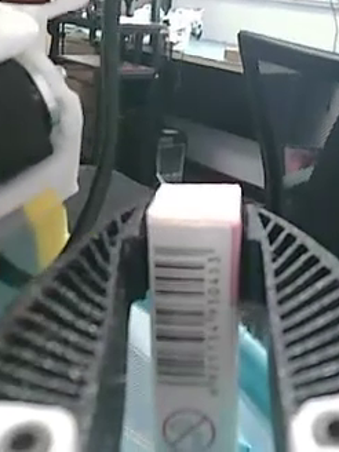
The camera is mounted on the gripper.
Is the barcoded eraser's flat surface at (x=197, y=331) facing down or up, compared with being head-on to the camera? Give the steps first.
Normal (right, down, forward): x=-0.12, y=0.42, z=-0.90
Result: Down.

